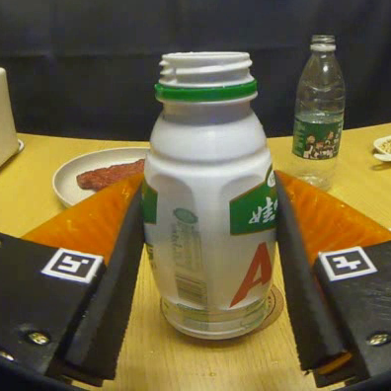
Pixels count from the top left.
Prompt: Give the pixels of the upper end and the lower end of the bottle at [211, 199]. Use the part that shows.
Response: [198, 52] and [228, 338]

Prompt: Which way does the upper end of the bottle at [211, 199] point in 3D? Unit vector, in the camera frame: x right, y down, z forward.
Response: x=-0.08, y=-0.92, z=-0.38

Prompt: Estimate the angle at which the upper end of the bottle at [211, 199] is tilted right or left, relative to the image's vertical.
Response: 6 degrees left.

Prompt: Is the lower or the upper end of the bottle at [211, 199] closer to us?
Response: The upper end.

